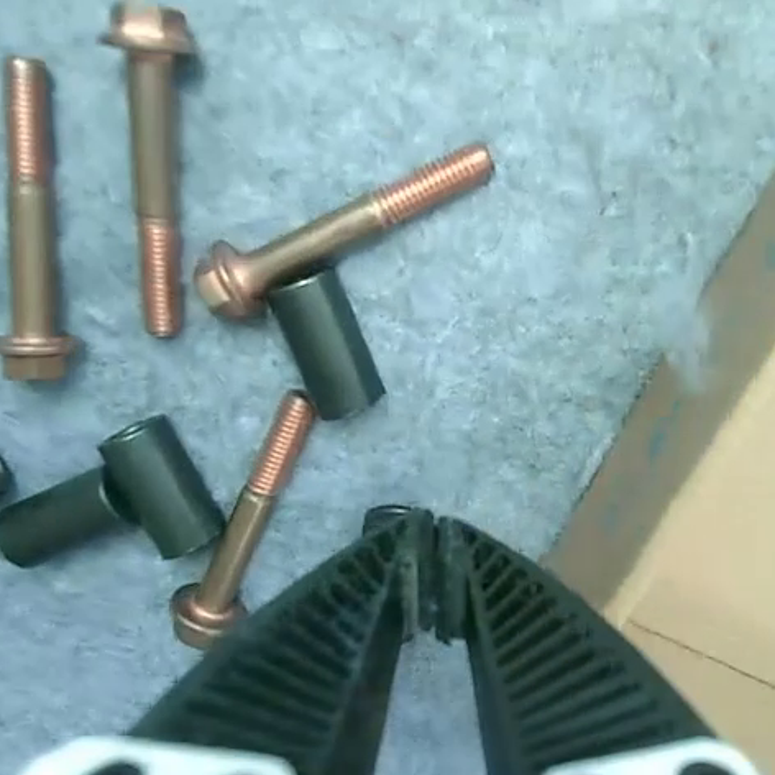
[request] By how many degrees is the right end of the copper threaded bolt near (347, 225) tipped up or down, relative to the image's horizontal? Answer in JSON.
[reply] {"direction": "up", "degrees": 26}
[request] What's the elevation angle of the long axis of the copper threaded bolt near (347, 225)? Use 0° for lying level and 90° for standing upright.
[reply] 6 degrees.
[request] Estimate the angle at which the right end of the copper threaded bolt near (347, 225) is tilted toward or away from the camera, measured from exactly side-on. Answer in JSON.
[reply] {"direction": "toward", "degrees": 5}
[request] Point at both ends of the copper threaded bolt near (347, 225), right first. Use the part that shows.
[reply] (489, 155) and (201, 296)
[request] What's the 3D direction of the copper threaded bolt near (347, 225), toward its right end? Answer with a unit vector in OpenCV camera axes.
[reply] [0.89, -0.43, -0.14]
